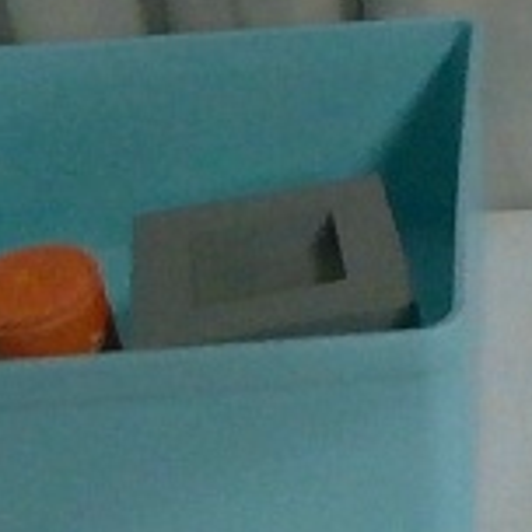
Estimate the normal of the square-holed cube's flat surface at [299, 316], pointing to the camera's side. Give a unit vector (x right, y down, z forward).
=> [-0.16, -0.82, -0.54]
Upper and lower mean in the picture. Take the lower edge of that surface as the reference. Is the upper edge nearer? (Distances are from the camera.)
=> Nope
